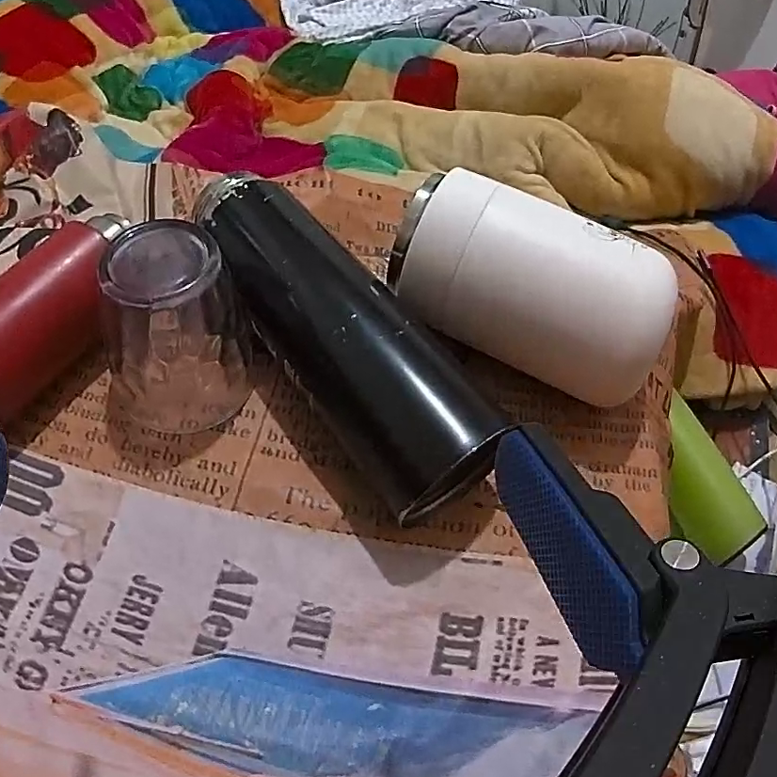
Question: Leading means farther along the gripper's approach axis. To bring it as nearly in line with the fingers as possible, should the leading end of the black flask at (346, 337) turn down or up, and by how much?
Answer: turn it down by 28 degrees

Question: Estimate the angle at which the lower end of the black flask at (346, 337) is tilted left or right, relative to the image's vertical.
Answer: right by 38 degrees

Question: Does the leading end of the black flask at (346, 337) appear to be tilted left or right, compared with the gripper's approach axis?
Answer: left

